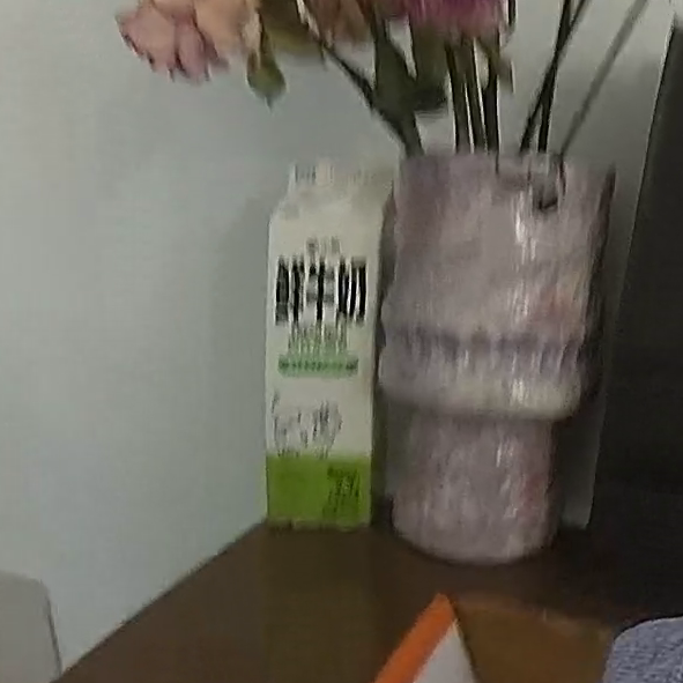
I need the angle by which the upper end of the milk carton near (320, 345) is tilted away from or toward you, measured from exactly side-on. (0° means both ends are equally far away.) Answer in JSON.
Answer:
{"direction": "toward", "degrees": 8}
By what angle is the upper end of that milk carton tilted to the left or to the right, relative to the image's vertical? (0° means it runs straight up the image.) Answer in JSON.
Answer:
{"direction": "right", "degrees": 1}
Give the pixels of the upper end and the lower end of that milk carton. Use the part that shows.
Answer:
(328, 163) and (322, 528)
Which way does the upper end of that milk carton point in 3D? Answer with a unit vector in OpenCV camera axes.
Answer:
[0.00, -0.99, -0.13]
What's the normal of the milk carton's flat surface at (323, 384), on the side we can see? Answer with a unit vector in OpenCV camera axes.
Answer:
[-0.22, 0.14, -0.97]
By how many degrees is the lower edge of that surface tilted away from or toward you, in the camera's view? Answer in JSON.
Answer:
{"direction": "away", "degrees": 11}
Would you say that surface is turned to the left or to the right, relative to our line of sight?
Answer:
left
